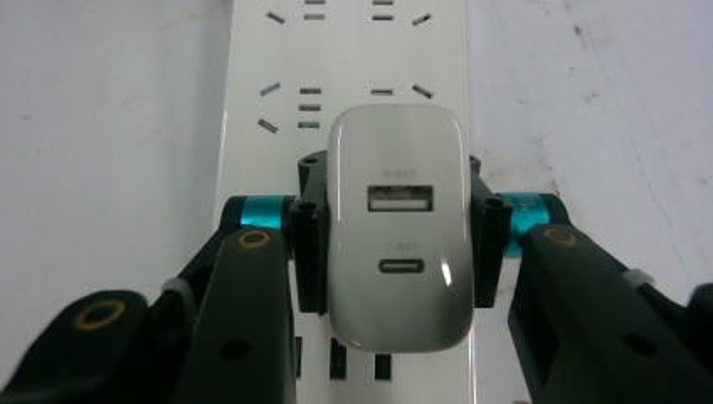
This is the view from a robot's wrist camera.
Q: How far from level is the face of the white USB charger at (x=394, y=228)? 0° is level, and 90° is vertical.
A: 2 degrees
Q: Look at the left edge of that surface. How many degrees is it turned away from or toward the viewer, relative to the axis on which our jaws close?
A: away by 3 degrees
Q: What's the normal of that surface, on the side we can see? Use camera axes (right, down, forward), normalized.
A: x=-0.04, y=-0.16, z=-0.99
